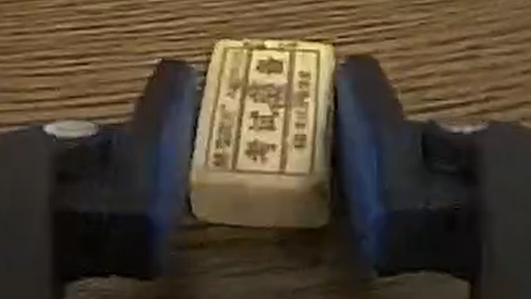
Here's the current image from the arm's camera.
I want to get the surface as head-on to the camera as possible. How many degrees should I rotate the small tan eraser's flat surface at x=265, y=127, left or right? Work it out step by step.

Normal (right, down, forward): [0.00, -0.65, -0.76]
Result: 0 degrees

